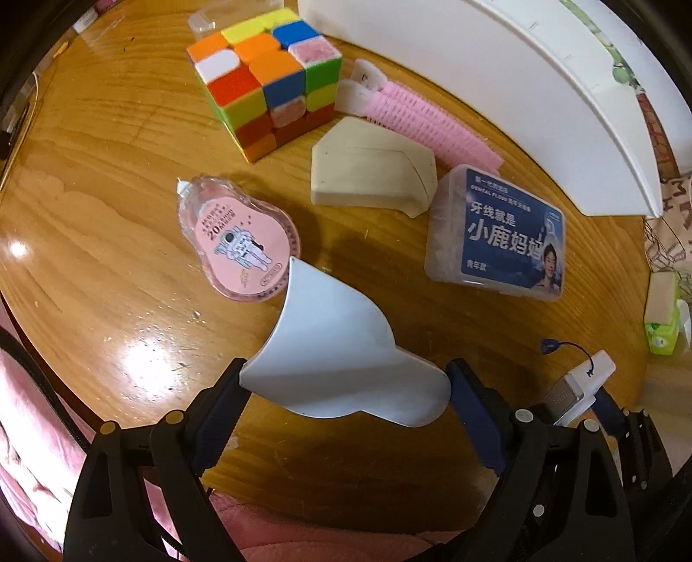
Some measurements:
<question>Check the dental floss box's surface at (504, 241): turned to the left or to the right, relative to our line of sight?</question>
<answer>To the right.</answer>
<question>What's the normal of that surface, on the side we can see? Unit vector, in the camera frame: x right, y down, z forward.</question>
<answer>[0.14, 0.01, -0.99]</answer>
